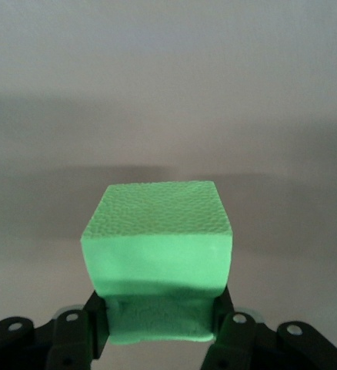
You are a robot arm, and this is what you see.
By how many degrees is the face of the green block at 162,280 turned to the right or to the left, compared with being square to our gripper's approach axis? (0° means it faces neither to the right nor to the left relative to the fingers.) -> right by 4°
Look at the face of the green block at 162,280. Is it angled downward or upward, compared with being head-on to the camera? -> down
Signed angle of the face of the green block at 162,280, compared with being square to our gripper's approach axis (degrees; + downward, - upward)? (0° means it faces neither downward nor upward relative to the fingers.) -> 15
